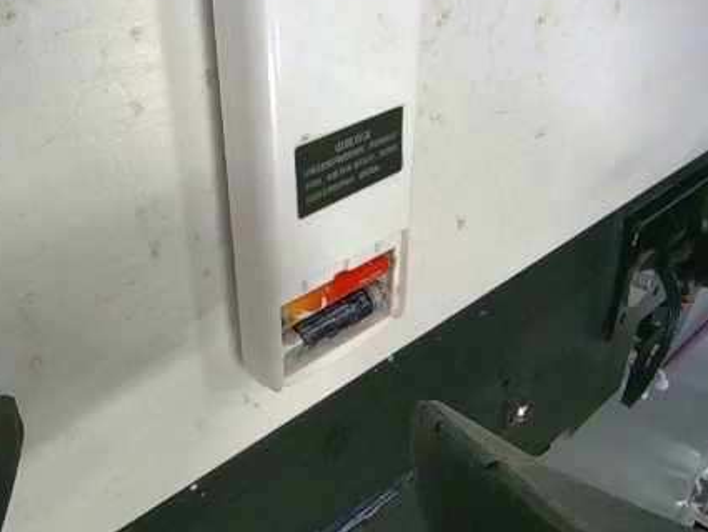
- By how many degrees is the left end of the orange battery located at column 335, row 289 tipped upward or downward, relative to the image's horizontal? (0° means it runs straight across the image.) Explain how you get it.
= Ends: left column 281, row 318; right column 391, row 260
Result: Downward by 28°.
